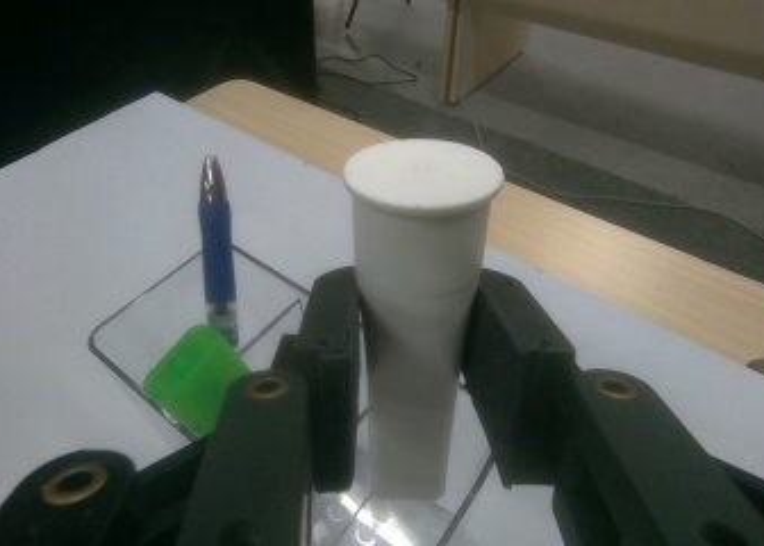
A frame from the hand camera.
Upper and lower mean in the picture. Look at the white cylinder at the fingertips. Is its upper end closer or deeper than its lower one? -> Closer.
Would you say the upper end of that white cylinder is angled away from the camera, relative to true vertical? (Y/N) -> Y
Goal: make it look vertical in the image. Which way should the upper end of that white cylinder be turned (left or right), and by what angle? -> Turn it 3 deg left.
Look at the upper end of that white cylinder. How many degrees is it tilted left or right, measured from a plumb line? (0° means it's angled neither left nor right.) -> 3 deg left.
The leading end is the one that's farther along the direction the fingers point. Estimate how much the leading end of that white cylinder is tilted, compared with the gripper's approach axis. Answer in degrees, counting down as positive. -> 74
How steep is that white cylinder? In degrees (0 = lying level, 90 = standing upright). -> 76 deg.
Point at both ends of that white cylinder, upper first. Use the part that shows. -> column 422, row 140 and column 405, row 498
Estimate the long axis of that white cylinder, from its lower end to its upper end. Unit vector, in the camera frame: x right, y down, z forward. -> x=0.00, y=-0.83, z=-0.55
